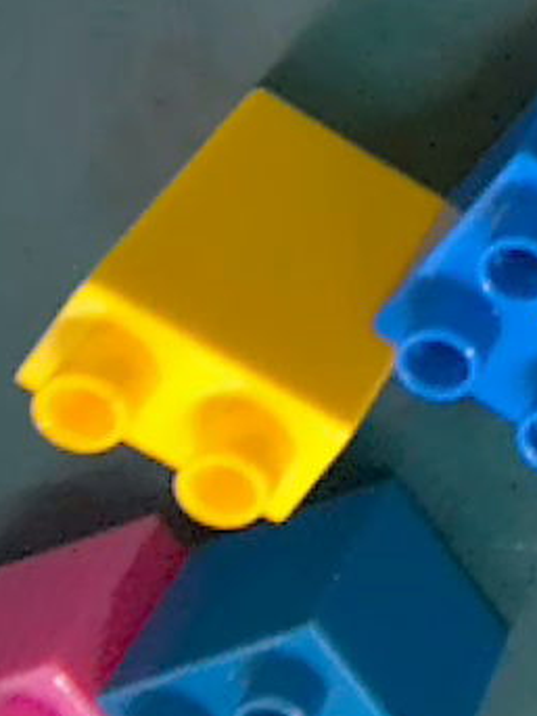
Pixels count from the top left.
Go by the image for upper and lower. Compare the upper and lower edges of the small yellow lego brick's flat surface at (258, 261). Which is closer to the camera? lower
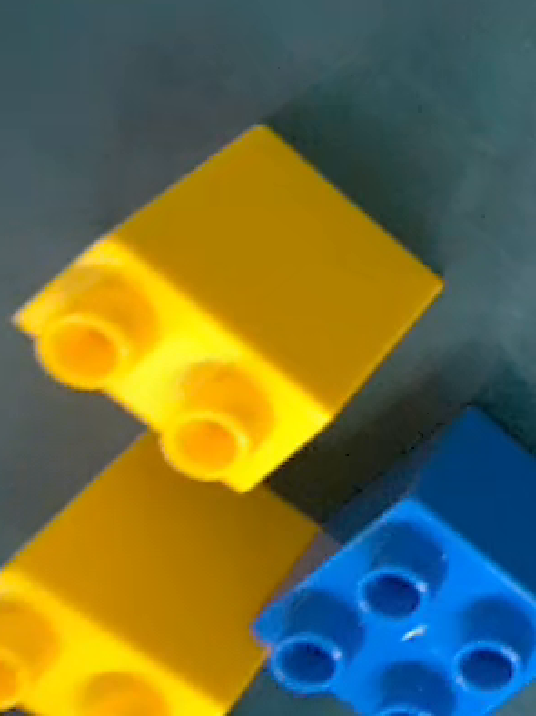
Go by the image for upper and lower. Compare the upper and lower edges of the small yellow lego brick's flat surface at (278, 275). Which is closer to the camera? lower
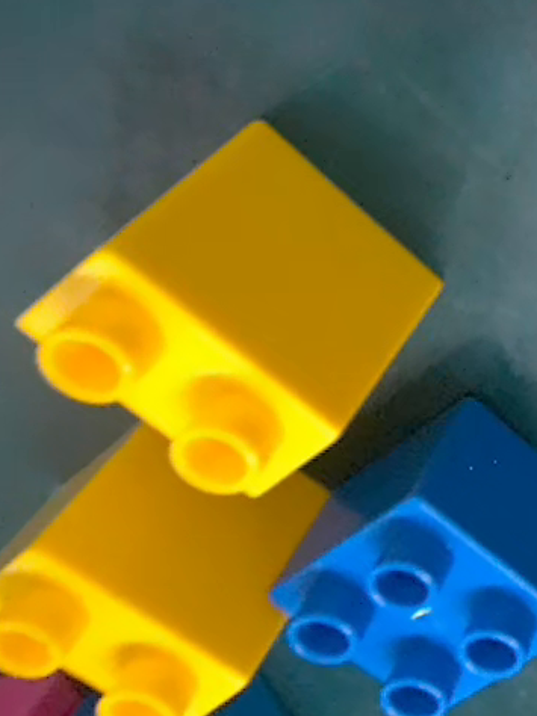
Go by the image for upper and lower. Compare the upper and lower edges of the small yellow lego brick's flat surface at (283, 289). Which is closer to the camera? lower
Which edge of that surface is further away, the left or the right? right
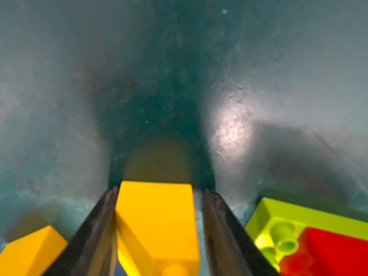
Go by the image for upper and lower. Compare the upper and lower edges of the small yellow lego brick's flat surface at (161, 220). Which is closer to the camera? lower
